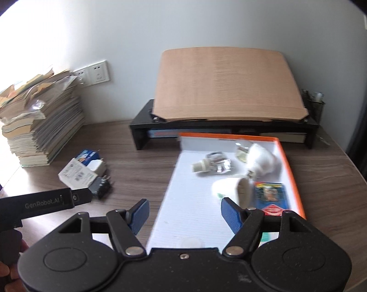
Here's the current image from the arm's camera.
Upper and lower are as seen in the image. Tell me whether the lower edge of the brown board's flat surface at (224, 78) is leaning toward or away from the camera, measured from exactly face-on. toward
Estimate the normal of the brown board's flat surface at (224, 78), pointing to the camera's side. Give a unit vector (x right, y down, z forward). x=-0.15, y=-0.35, z=-0.93
